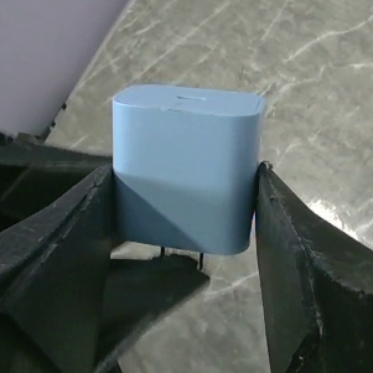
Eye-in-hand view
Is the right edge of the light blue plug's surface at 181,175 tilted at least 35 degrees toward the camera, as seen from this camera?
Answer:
no
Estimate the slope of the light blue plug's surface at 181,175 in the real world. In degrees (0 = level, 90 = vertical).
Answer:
41 degrees
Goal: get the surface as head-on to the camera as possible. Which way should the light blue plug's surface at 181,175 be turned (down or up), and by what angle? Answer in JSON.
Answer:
{"turn": "up", "degrees": 21}
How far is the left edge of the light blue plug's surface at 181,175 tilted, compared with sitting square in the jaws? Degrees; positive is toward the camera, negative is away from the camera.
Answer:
-10
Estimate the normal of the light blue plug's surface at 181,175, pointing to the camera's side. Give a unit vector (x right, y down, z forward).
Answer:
(-0.21, 0.37, -0.90)
